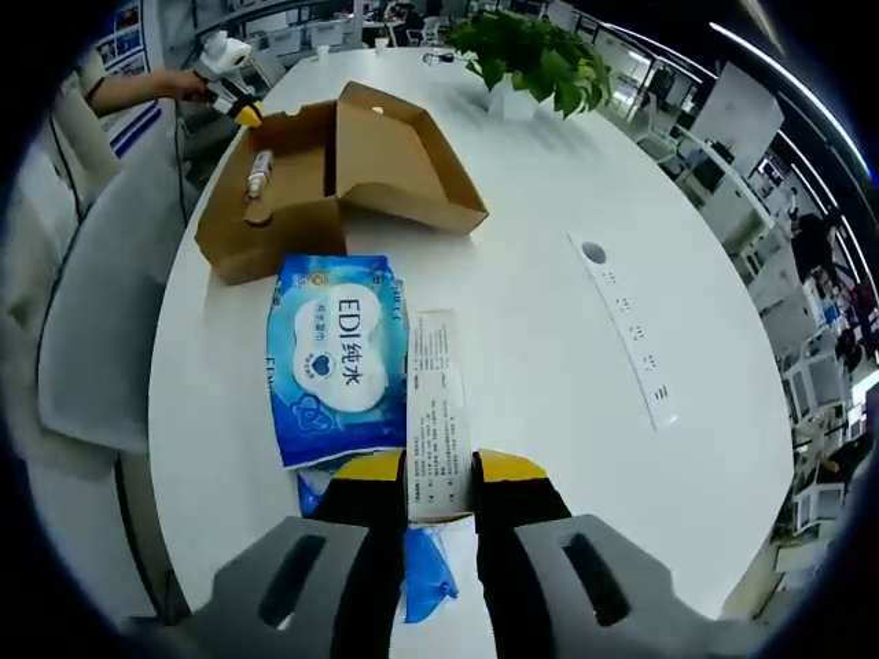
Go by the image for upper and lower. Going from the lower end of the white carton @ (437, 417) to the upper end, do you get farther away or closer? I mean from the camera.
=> Farther away.
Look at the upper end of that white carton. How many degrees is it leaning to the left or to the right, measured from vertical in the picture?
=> To the left by 1°.
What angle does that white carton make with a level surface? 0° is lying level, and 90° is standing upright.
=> 10°.
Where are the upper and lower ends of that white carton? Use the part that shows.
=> (435, 311) and (440, 522)
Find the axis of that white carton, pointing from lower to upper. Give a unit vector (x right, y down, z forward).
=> [-0.02, -0.81, 0.59]
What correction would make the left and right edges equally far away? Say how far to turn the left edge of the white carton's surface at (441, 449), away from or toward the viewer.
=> Turn it away from the viewer by 2°.
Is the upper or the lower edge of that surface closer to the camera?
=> The lower edge.
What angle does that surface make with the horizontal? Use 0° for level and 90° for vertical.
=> 9°.
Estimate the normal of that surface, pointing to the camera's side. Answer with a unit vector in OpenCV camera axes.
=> [0.03, -0.56, -0.83]
